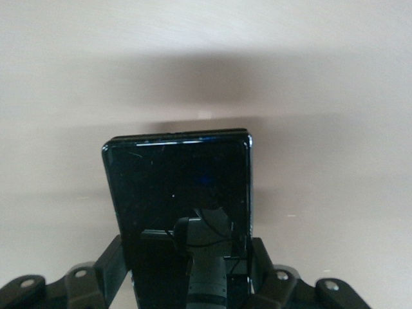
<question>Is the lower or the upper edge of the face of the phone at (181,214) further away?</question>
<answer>the lower edge</answer>
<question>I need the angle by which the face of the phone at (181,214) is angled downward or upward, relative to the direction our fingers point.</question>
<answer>11° downward</answer>
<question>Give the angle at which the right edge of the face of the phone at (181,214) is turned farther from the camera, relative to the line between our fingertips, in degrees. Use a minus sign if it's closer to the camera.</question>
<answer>-3</answer>
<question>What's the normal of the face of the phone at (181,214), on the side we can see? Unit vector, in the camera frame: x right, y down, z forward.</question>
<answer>(-0.05, 0.30, -0.95)</answer>
